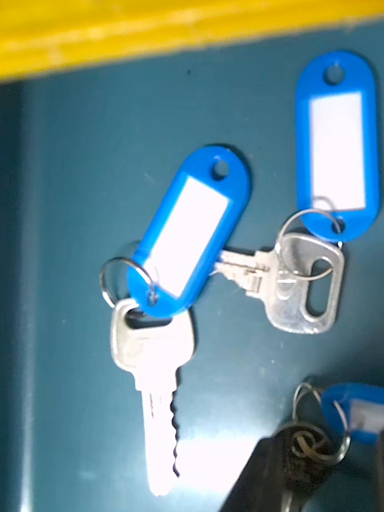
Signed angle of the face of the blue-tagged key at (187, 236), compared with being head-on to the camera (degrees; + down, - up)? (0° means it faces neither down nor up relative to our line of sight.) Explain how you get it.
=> Normal (right, down, forward): (-0.42, 0.00, -0.91)
Result: -3
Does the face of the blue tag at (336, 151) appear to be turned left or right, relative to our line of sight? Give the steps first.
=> Normal (right, down, forward): (-0.48, -0.04, -0.87)
Result: left
